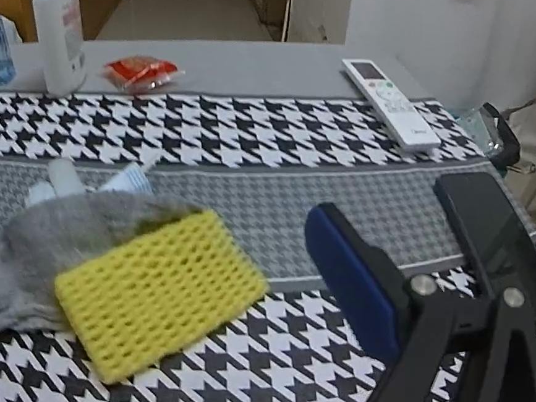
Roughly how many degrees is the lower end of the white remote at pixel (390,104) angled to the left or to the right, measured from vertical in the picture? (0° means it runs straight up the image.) Right by 39 degrees
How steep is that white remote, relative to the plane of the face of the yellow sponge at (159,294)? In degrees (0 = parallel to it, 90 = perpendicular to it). 15 degrees
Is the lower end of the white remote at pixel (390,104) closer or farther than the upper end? Closer
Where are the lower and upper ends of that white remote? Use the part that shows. (429,155) and (348,54)
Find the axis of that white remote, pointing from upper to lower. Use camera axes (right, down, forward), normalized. (0.17, 0.71, -0.68)
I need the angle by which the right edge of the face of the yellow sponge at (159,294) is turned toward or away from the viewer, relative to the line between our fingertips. Away by 14 degrees
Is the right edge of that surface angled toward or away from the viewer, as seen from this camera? Away
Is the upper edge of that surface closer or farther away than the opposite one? Farther away
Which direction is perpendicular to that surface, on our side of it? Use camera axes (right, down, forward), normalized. (0.47, -0.47, -0.75)
